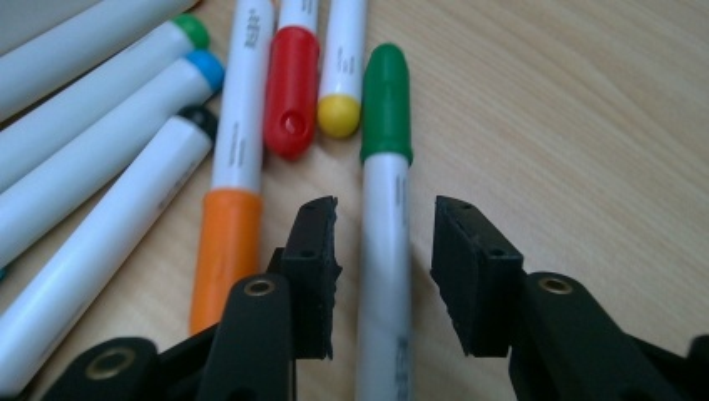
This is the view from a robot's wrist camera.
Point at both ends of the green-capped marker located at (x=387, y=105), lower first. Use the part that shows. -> (x=386, y=163) and (x=387, y=44)
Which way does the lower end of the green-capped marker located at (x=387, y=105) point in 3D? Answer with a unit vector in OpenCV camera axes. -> [-0.05, 0.92, -0.38]
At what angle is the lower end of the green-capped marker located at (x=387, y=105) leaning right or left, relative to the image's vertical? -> Left by 1 degree
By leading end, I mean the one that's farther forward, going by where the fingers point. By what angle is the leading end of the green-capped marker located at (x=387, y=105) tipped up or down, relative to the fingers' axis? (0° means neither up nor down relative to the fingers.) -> Up by 51 degrees
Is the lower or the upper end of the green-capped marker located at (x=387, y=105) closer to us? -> The lower end
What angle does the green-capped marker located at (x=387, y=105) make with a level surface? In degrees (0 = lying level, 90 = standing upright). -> 1 degree
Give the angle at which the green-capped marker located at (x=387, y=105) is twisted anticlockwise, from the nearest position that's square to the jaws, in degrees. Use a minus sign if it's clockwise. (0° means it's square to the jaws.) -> -3
